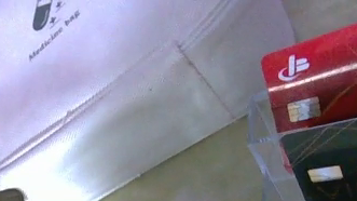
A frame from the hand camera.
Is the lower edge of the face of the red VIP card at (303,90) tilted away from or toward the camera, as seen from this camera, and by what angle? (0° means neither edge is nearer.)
Away from the camera by 21°.

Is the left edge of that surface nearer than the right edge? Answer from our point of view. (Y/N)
N

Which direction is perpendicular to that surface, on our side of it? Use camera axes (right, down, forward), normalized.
x=-0.32, y=0.36, z=-0.87

